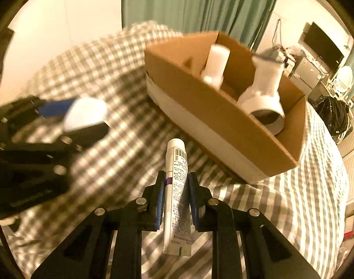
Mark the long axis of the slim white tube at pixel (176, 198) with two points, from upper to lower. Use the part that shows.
(176, 138) and (176, 256)
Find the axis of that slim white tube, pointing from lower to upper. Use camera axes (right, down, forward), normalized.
x=0.00, y=-0.64, z=0.77
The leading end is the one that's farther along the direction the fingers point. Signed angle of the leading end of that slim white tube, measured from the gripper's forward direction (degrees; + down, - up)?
-25
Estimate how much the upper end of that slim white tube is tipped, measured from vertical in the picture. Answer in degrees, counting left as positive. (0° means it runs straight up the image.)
0
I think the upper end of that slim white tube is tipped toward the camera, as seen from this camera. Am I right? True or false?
False.
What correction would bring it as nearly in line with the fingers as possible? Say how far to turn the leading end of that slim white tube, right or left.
0°.
